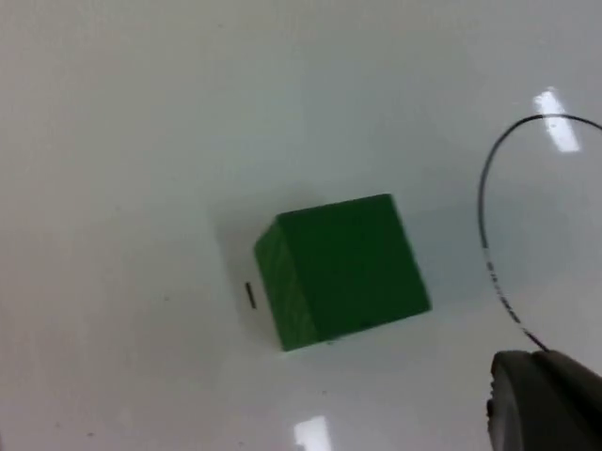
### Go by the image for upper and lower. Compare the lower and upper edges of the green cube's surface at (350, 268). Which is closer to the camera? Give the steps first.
Normal (right, down, forward): [0.28, -0.35, -0.89]
Result: Lower

